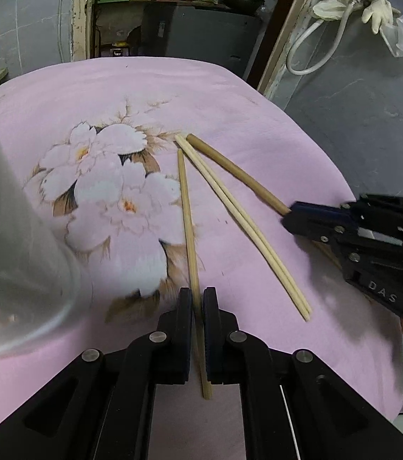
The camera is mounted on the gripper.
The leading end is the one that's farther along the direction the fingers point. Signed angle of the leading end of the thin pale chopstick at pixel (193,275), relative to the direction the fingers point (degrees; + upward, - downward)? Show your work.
Ends: upper (180,149); lower (207,399)
Axis, lower to upper (right, down, forward): [-0.12, -0.86, 0.50]
Fingers: [-0.04, -0.22, 0.97]
Result: 46
